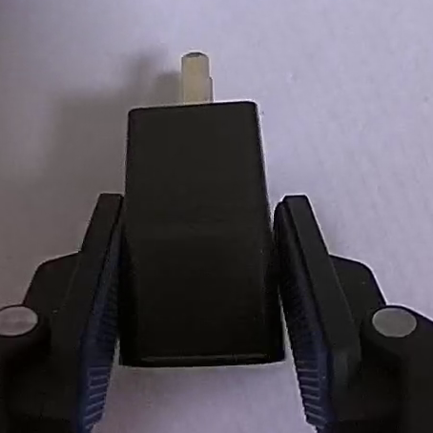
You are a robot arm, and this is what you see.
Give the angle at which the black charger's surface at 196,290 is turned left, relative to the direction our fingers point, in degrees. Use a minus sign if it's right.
6
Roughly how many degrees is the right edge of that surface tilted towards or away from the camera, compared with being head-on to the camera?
towards the camera by 4°
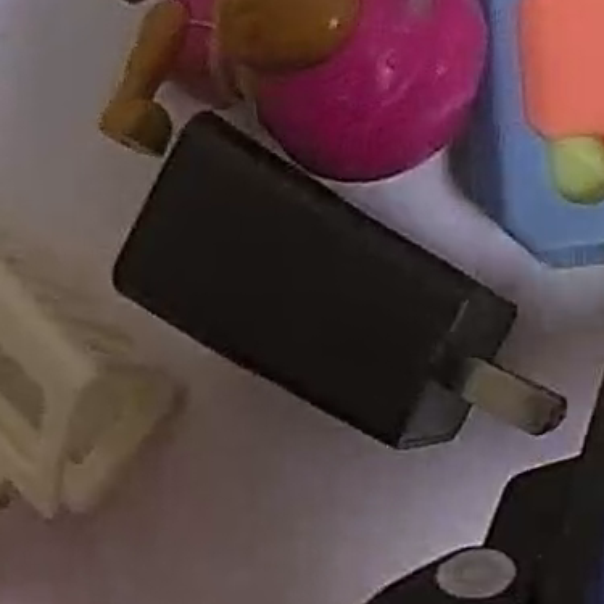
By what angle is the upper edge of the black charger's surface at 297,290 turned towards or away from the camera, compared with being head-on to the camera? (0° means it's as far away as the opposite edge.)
away from the camera by 5°
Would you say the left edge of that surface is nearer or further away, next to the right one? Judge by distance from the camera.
further away
